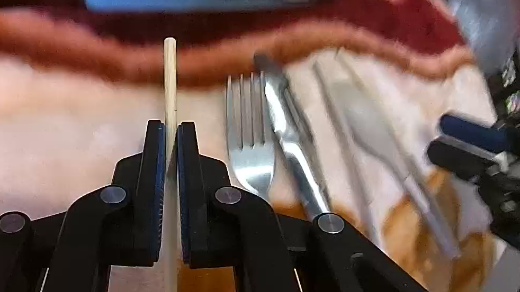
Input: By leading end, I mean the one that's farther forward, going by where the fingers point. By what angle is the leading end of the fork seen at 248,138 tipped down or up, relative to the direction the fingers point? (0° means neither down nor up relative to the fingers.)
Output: Up by 49°.
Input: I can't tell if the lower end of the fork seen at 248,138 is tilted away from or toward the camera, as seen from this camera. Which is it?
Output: Toward the camera.
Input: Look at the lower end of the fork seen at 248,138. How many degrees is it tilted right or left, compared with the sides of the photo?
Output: Right by 7°.
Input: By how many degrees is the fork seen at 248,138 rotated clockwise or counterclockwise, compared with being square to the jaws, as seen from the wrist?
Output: Counterclockwise by 5°.
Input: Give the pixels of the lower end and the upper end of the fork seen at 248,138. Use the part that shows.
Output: 255,200 and 240,75
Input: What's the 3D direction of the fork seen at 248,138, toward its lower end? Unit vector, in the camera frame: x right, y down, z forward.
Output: x=0.14, y=0.98, z=-0.11
